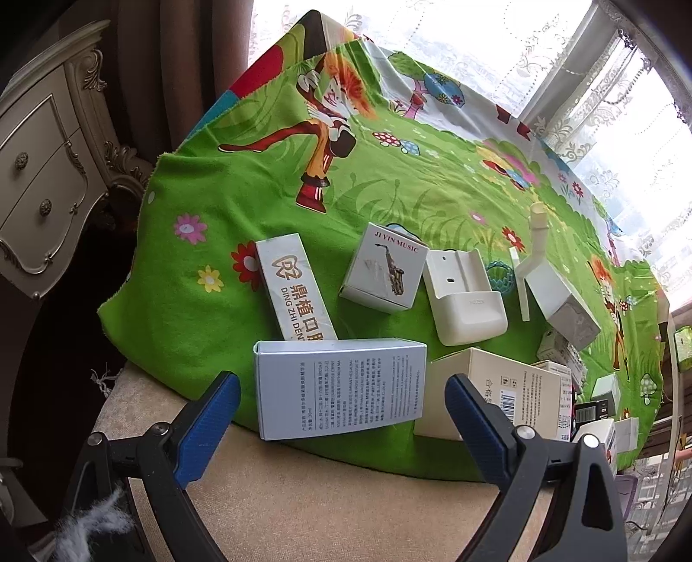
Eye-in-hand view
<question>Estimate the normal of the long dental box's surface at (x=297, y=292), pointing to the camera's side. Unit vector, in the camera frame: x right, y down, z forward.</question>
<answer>(0.29, -0.40, -0.87)</answer>
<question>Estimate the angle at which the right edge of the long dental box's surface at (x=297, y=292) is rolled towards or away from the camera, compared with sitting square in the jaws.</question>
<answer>away by 15 degrees</answer>
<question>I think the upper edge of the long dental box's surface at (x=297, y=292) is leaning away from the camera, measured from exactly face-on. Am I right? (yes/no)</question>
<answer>yes</answer>
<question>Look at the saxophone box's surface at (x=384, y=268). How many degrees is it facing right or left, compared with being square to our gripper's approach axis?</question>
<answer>right by 6 degrees</answer>
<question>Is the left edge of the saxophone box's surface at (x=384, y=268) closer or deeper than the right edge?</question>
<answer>closer</answer>
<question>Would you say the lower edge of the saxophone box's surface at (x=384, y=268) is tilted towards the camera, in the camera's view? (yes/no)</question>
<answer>yes</answer>
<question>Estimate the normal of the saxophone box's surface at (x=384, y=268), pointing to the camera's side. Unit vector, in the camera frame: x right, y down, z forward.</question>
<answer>(0.12, -0.17, -0.98)</answer>
